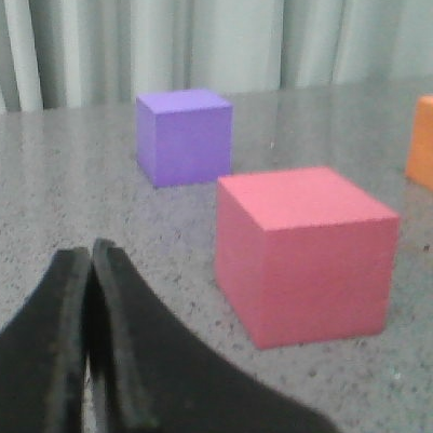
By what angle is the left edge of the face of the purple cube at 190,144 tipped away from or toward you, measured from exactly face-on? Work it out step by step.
Normal (right, down, forward): x=0.35, y=0.43, z=-0.83
Result: 20° toward me
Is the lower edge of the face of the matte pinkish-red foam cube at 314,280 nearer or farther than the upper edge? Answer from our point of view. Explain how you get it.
Normal (right, down, forward): x=0.30, y=0.40, z=-0.86
Result: farther
